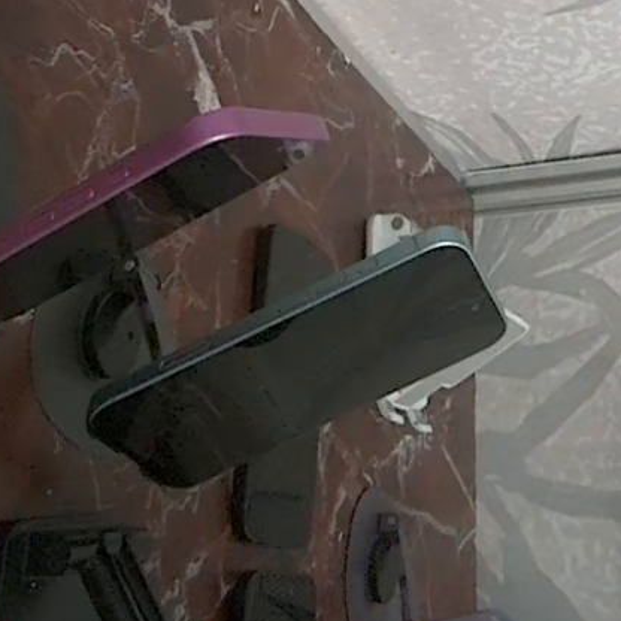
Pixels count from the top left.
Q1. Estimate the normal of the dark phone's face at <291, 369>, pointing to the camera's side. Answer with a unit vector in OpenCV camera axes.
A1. [0.19, 0.80, -0.57]

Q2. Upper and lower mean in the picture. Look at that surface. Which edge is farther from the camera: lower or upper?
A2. lower

